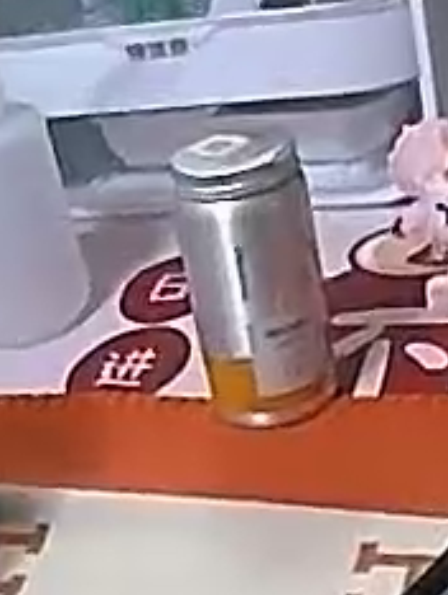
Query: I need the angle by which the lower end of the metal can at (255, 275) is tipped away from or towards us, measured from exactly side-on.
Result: away from us by 22°
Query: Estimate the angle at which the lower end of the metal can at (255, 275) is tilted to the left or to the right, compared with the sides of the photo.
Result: to the right by 10°
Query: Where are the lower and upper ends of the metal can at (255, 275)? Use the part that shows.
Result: (281, 422) and (230, 129)
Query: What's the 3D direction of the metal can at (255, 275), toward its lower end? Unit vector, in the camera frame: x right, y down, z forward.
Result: x=0.18, y=0.91, z=0.38
